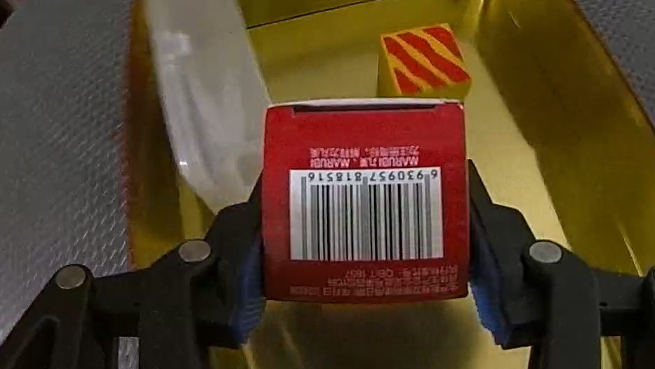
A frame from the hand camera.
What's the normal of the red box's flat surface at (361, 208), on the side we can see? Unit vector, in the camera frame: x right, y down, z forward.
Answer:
(-0.08, -0.01, -1.00)
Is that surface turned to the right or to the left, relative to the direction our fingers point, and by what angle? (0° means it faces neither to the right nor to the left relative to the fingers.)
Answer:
0°
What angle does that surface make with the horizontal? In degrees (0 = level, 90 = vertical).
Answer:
15°
